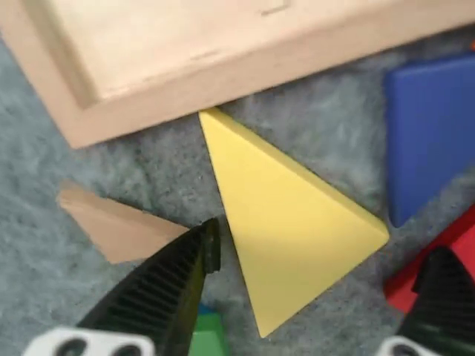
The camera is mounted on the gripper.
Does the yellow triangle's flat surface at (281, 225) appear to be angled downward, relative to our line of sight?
Yes.

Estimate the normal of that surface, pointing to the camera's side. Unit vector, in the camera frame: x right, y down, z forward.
x=-0.15, y=0.49, z=-0.86

